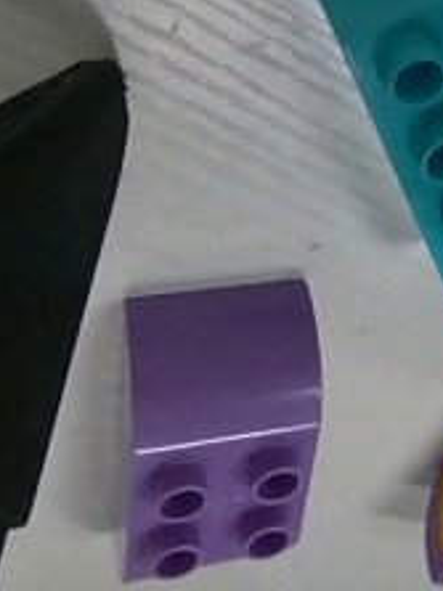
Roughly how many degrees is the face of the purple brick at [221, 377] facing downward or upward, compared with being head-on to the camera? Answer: Up by 7°.
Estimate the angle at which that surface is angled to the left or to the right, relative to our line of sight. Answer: Right by 8°.
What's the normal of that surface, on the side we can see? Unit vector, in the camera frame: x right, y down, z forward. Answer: x=0.14, y=-0.19, z=-0.97
